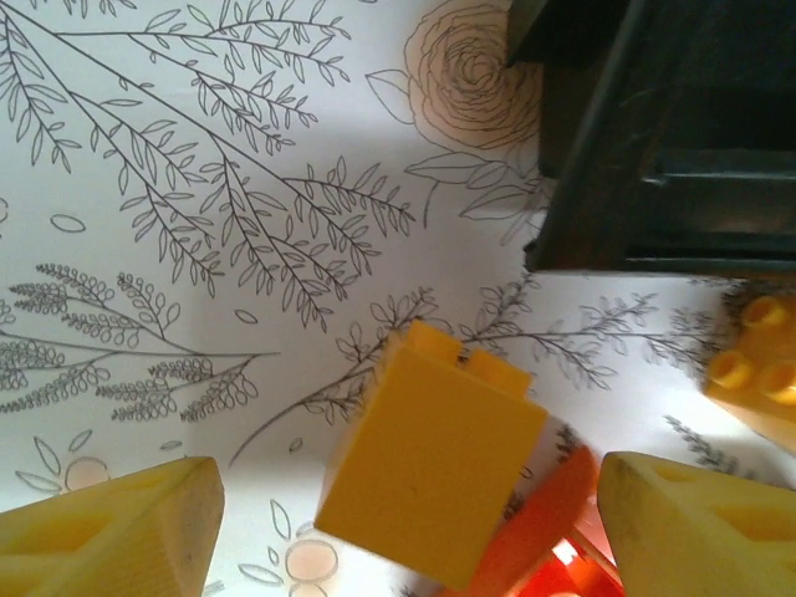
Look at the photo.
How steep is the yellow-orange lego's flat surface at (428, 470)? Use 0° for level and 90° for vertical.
3°
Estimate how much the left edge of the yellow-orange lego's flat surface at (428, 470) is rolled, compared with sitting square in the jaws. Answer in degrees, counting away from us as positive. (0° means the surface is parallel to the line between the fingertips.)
-3
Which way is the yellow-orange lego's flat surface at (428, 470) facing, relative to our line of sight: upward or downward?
Down
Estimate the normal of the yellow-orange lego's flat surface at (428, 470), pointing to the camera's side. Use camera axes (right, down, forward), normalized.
x=0.04, y=0.07, z=-1.00
